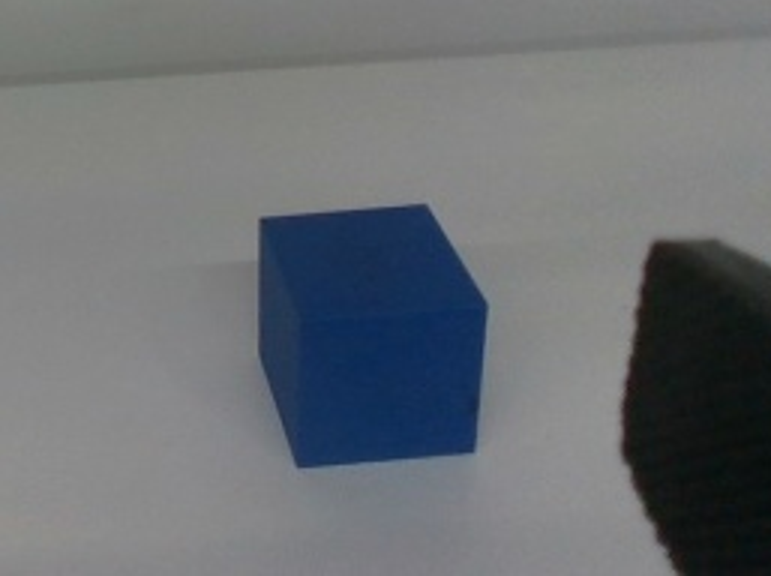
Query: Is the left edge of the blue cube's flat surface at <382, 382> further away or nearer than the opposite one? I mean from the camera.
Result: nearer
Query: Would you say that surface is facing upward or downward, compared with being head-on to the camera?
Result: downward
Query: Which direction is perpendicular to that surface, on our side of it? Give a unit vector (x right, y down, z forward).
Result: x=0.22, y=0.57, z=-0.79
